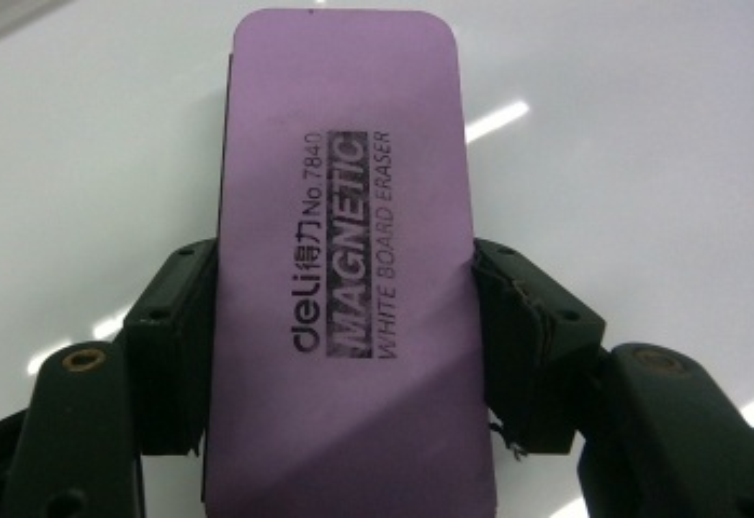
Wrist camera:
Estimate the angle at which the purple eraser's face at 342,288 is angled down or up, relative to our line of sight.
10 degrees up

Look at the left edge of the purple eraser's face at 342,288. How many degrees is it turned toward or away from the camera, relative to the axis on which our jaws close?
1 degree toward the camera

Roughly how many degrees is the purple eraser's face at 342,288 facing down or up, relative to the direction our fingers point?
32 degrees up

